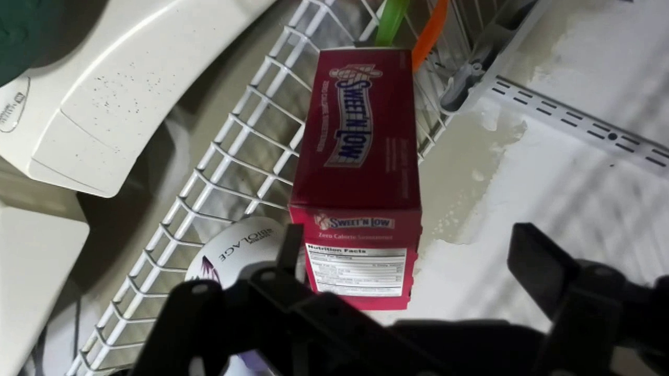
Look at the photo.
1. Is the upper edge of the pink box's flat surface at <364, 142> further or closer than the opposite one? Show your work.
Normal (right, down, forward): (-0.10, -0.62, -0.78)
Result: Further
